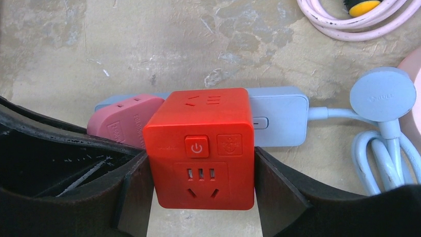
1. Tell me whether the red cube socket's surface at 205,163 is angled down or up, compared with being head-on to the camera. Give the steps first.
Normal (right, down, forward): [-0.09, 0.38, -0.92]
Result: Down
